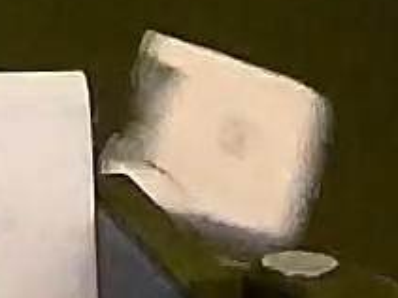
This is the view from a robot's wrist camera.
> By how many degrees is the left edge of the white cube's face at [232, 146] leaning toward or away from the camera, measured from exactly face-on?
toward by 15°
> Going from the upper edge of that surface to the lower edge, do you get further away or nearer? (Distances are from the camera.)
nearer
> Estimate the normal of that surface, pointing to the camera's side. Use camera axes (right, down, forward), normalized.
[0.20, -0.47, -0.86]
